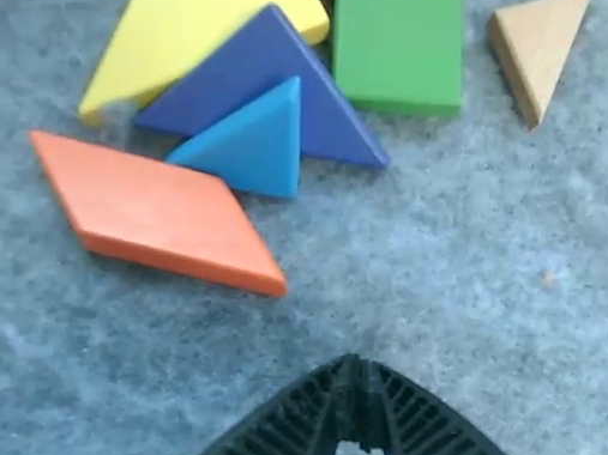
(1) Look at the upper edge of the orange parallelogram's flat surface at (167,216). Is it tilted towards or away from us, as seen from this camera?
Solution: Away.
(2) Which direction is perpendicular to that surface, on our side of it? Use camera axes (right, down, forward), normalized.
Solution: x=0.07, y=-0.48, z=-0.88
